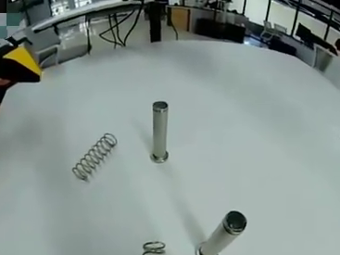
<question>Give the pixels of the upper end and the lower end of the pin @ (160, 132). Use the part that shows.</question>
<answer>(160, 101) and (159, 162)</answer>
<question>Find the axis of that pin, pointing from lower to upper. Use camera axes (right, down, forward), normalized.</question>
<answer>(0.06, -0.77, -0.63)</answer>
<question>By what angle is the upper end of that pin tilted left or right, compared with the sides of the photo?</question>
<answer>Right by 1°.</answer>
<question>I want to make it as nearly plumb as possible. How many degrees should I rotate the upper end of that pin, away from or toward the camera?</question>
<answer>Turn it away from the camera by 1°.</answer>
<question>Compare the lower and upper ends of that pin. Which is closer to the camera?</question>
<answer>The upper end.</answer>
